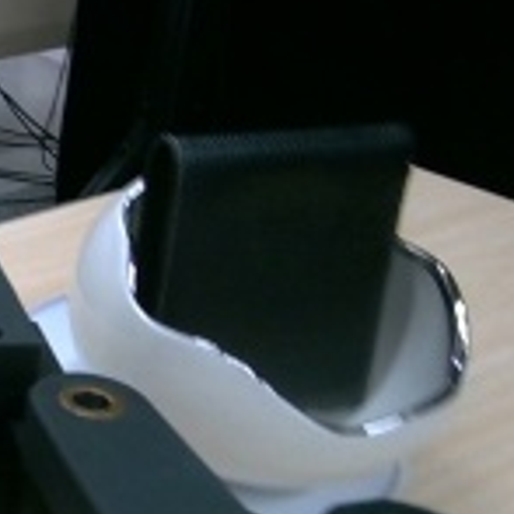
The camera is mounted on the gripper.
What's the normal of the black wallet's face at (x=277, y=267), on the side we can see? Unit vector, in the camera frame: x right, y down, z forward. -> (0.59, 0.26, -0.76)
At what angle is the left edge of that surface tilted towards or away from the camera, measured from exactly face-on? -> Towards by 39 degrees.
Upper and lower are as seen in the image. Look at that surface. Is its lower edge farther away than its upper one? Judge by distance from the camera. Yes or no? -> Yes.
